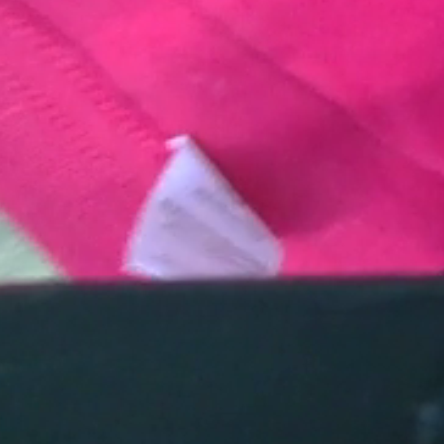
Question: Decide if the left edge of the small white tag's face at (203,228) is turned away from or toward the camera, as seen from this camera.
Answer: toward

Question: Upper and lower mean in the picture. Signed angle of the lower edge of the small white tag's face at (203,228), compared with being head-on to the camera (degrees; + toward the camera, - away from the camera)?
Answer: 12

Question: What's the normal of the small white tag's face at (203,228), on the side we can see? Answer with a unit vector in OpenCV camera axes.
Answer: [0.68, -0.16, -0.72]

